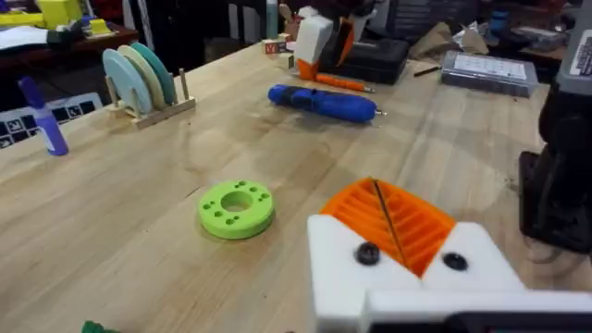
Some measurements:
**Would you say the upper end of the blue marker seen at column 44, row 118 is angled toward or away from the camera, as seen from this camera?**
toward

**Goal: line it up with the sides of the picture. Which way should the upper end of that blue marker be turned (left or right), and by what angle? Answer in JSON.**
{"turn": "right", "degrees": 25}

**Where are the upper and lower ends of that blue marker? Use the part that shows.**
column 25, row 77 and column 61, row 155

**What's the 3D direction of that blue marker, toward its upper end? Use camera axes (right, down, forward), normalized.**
(-0.03, -0.84, -0.54)

